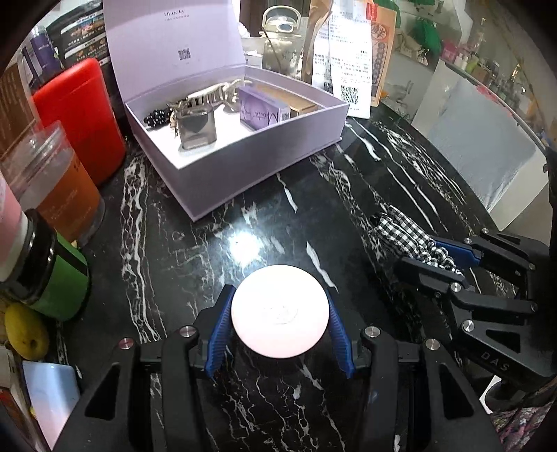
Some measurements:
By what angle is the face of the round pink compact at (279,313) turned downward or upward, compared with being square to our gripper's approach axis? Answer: Up by 42°.
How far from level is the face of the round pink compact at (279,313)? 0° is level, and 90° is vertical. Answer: 6°.
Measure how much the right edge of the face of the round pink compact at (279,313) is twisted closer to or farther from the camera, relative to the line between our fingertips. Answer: Farther by 1°.
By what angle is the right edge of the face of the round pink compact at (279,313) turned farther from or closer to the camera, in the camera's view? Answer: Farther by 2°.
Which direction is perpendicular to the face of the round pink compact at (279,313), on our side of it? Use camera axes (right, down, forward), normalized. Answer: [0.04, -0.49, -0.87]
